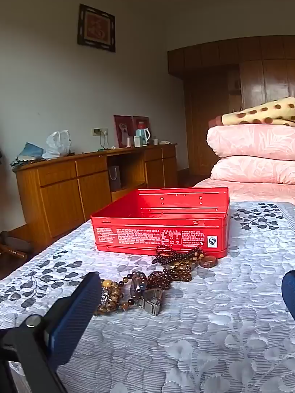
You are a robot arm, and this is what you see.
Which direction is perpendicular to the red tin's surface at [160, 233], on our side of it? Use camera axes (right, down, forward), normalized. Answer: (-0.36, 0.23, -0.90)
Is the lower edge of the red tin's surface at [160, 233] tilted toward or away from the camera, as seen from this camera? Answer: away
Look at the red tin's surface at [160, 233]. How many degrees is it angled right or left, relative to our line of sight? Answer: left by 19°
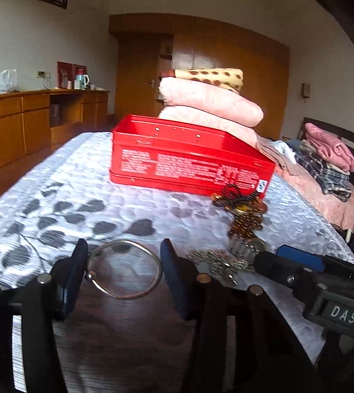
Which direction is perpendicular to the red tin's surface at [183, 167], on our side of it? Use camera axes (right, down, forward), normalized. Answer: (0.13, 0.50, -0.86)
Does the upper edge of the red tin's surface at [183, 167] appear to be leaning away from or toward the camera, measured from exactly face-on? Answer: toward
